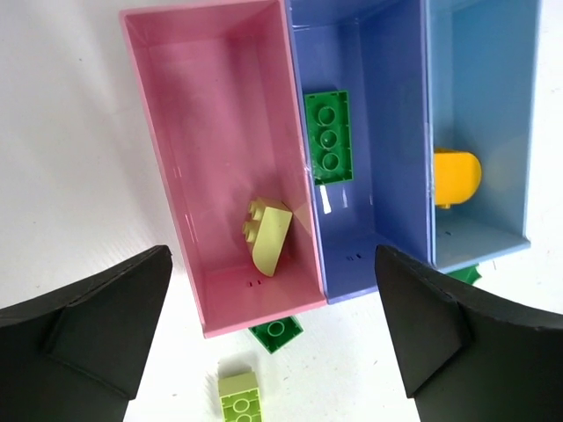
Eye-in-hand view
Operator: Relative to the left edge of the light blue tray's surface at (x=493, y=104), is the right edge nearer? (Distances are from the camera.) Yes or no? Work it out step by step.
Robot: Normal (right, down, forward): x=-0.95, y=0.23, z=-0.21
Result: yes
